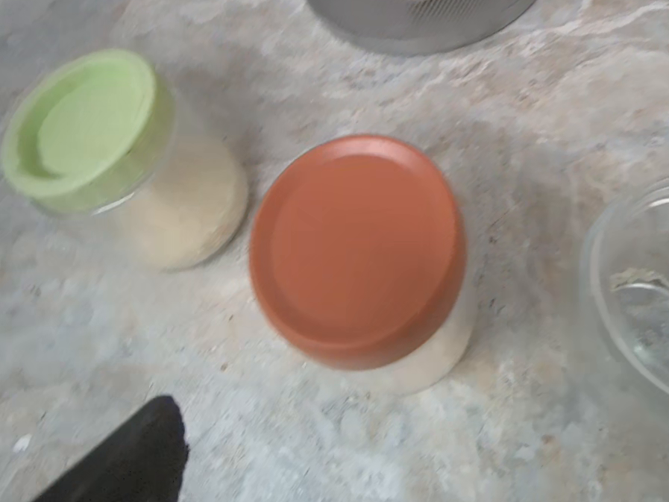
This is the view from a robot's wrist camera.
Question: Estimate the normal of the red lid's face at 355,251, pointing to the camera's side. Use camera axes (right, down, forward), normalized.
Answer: x=-0.36, y=-0.32, z=-0.88

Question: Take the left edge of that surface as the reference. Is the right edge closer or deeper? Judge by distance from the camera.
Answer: closer

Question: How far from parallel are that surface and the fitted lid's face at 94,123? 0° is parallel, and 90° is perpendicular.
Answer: 4°

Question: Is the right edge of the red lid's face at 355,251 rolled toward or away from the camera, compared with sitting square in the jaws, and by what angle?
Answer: 12° toward the camera

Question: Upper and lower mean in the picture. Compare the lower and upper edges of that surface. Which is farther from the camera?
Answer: the upper edge

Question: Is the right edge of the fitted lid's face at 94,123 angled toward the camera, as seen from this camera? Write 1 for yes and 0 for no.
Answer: 1

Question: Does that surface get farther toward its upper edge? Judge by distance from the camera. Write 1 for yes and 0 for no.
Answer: 1

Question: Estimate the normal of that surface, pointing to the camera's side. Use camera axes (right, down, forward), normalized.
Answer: x=-0.43, y=-0.32, z=-0.85

